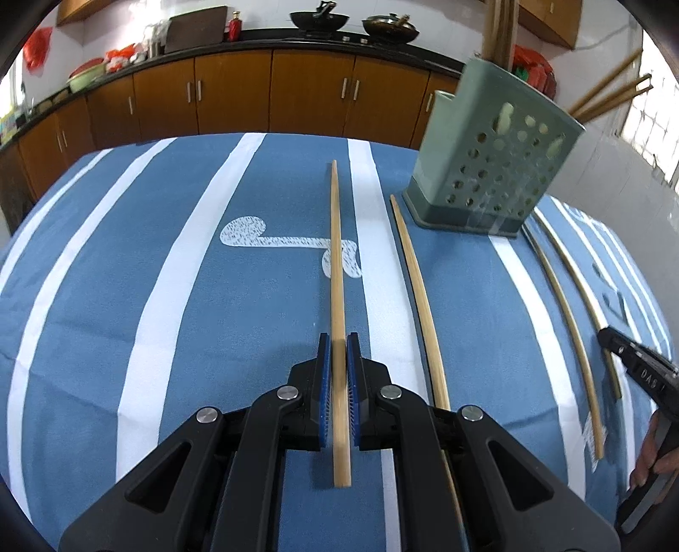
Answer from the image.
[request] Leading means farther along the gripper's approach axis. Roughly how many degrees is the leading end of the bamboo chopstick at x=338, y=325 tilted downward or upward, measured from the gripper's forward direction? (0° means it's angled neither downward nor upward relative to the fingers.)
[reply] up by 34 deg
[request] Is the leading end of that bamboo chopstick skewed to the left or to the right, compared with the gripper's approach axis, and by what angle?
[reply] left by 2 deg
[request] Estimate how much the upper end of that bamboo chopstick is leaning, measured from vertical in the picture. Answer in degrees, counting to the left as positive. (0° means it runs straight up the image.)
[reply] 2
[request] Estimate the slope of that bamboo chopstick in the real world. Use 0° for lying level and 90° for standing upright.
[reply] 1 deg
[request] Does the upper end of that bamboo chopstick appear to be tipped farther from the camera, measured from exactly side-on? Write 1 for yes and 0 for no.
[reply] 1
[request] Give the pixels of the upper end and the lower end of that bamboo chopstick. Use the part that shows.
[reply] x=333, y=160 and x=343, y=487
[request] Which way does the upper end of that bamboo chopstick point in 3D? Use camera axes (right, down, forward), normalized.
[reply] [-0.03, -0.76, 0.65]
